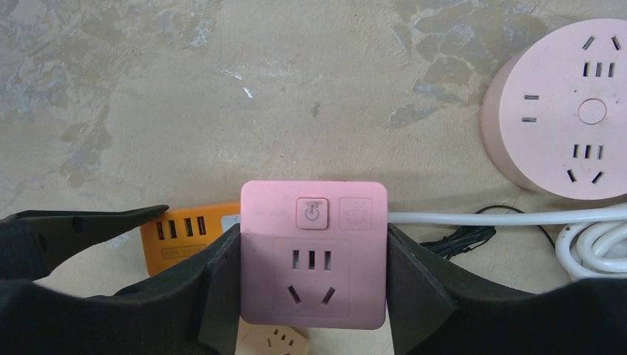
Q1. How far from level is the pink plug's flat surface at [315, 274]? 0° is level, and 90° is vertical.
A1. 12 degrees

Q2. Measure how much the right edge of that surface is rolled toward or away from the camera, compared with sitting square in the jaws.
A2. toward the camera by 3 degrees

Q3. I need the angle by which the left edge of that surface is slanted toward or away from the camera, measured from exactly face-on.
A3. away from the camera by 4 degrees

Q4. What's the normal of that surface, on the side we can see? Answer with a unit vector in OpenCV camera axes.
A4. [-0.07, -0.16, -0.98]

